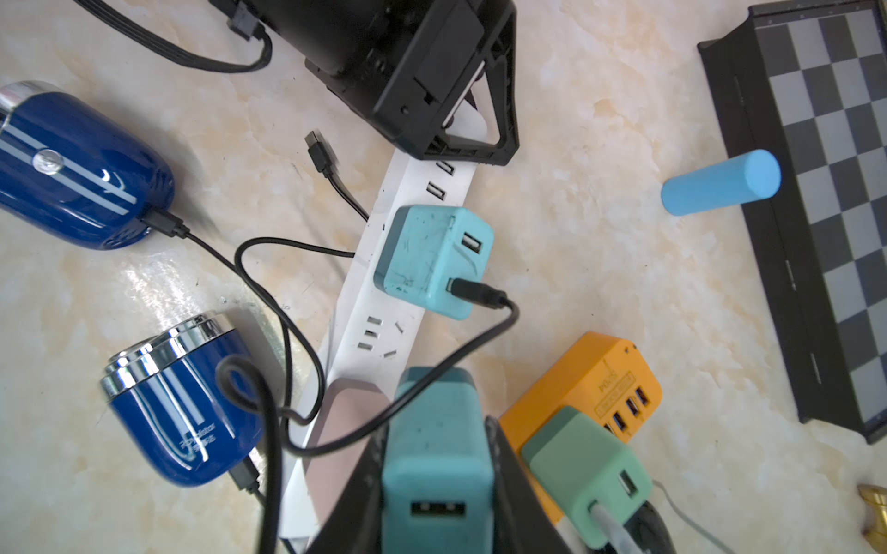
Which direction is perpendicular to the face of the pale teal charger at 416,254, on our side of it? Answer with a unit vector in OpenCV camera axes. (-0.63, -0.31, -0.71)
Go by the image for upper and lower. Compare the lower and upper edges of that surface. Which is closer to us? the lower edge
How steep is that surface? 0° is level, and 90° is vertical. 58 degrees
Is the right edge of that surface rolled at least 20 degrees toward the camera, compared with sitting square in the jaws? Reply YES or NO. YES
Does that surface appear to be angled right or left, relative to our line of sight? left
